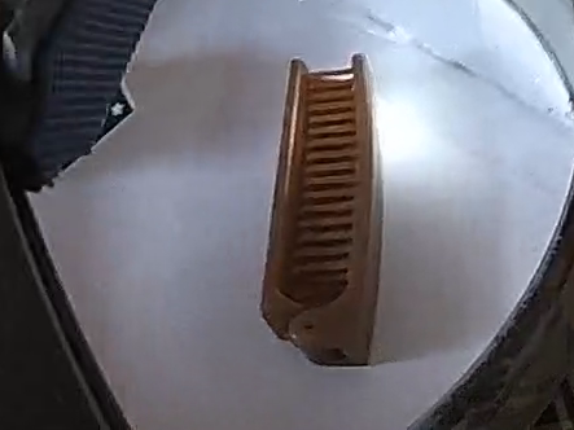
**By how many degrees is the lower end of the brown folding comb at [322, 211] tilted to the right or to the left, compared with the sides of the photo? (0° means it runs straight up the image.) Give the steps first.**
Ends: lower [319, 364]; upper [329, 55]
Result: to the left by 2°

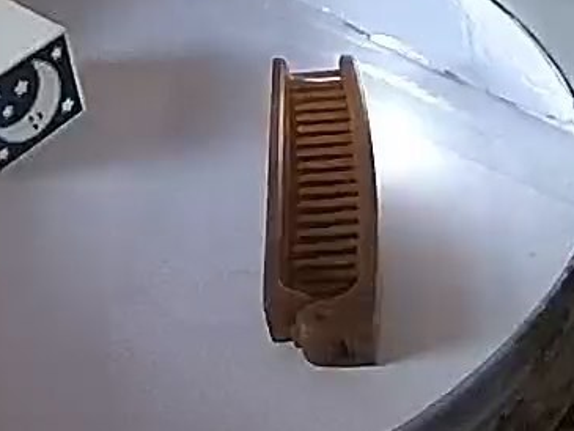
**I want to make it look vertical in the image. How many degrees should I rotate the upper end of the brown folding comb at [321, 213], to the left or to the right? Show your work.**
Ends: upper [323, 57]; lower [321, 365]
Result: 0°

